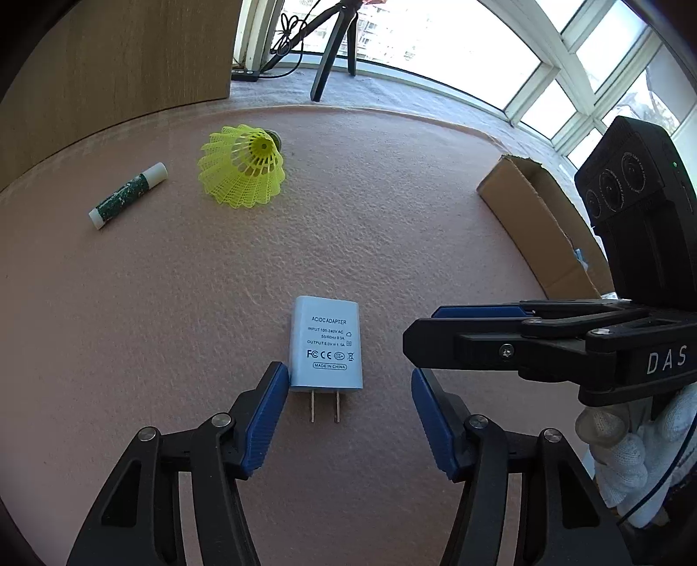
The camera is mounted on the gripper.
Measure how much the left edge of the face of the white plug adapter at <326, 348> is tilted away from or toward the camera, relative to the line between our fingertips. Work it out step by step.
Normal (right, down, forward): [0.34, -0.50, -0.80]
Line between the fingertips: [1.00, 0.01, 0.01]
Result: toward the camera by 19 degrees
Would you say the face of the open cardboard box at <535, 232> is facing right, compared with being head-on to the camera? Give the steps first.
Normal (right, down, forward): [-0.86, 0.31, -0.40]
Result: nope
